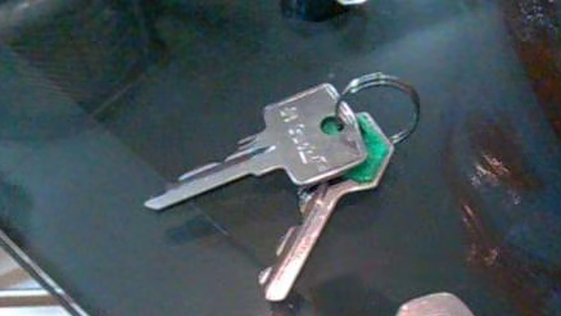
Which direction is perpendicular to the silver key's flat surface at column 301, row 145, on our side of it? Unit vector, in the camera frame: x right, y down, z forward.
(-0.21, -0.54, -0.81)
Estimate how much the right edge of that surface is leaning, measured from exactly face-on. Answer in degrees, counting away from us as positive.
-12
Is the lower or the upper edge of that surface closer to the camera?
the lower edge
